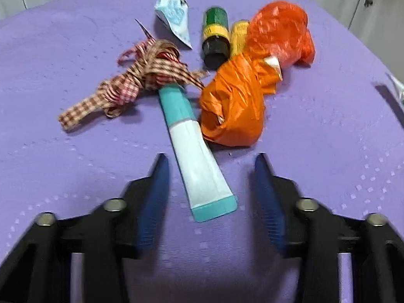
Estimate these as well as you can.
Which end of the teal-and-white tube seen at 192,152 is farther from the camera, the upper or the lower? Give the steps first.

Ends: upper 168,85; lower 218,217
Axis, lower to upper (right, down, forward): [-0.34, -0.88, 0.34]
Result: the upper end

